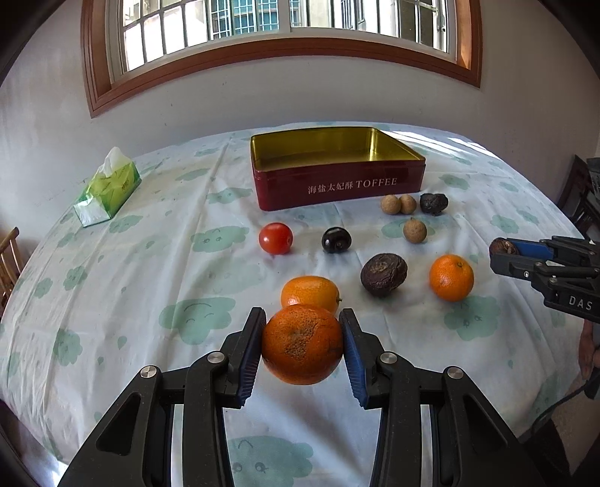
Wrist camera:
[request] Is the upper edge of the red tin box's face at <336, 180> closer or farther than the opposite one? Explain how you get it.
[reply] Normal (right, down, forward): [0.21, 0.62, -0.76]
Result: Closer
